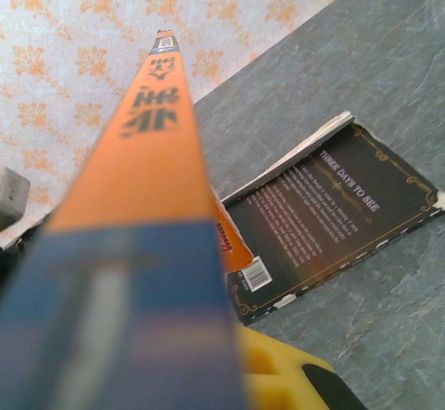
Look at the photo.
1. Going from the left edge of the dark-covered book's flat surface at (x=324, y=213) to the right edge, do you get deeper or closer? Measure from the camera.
Closer
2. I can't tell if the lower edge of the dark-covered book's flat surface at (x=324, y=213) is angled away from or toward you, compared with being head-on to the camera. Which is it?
Toward
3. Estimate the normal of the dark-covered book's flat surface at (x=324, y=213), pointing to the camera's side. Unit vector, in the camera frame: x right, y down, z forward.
(-0.46, -0.43, -0.78)
